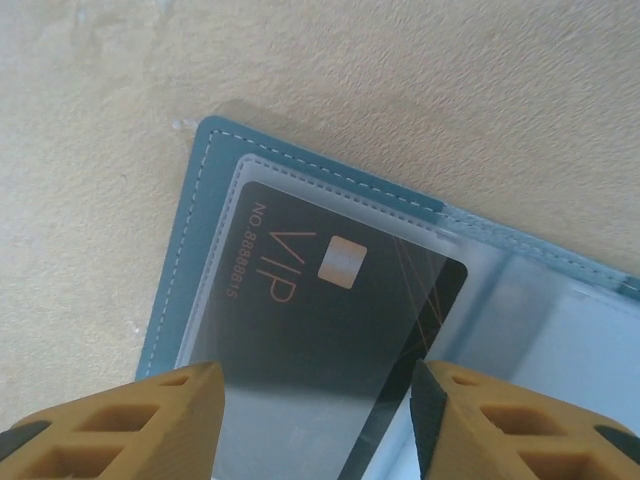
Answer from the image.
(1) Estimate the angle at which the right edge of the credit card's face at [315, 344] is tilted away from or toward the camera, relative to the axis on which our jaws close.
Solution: Toward by 8°
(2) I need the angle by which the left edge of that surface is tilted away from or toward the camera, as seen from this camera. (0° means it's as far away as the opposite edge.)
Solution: Away by 10°
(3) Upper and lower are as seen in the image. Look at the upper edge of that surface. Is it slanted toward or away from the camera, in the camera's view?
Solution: Toward
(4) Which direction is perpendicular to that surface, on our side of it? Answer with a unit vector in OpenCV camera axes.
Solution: (-0.15, 0.21, -0.97)
